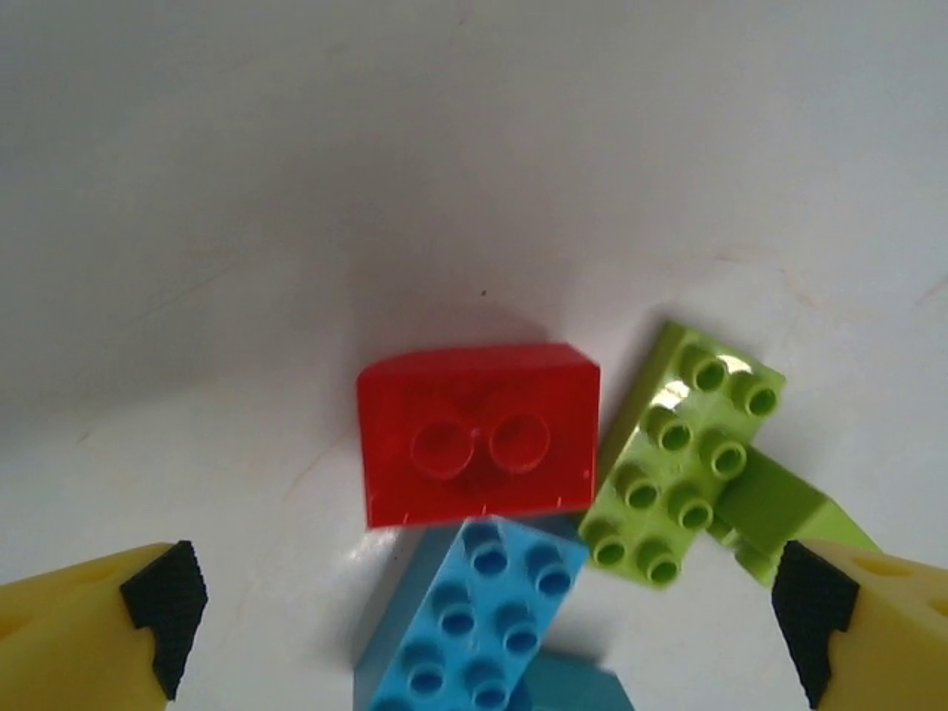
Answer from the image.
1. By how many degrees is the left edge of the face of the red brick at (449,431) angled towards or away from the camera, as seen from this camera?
8° towards the camera
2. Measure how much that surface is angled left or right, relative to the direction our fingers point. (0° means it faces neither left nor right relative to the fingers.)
11° right
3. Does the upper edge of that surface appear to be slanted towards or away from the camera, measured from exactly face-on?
towards the camera
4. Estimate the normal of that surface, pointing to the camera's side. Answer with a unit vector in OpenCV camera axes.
(0.18, 0.23, -0.96)
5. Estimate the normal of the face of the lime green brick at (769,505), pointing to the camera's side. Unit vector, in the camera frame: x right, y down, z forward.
(-0.67, -0.64, -0.36)
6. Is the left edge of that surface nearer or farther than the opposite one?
farther
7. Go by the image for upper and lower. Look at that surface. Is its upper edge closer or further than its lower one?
further
